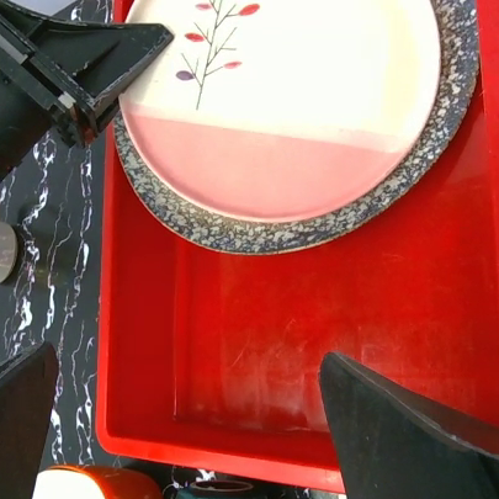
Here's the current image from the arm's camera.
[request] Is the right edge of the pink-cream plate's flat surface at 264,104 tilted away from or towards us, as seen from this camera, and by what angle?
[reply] Away from us by 1°.
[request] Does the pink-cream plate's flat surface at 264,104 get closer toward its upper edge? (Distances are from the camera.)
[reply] No.
